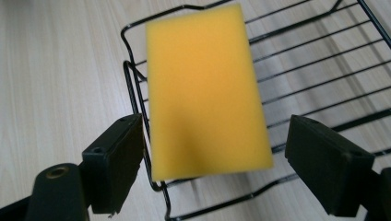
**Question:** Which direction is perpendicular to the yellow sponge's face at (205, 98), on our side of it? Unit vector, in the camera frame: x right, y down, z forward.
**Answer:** (-0.16, -0.24, -0.96)

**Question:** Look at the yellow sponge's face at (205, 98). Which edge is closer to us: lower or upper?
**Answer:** the lower edge

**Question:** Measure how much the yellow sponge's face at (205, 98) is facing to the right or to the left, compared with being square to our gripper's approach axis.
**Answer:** 11° to the left

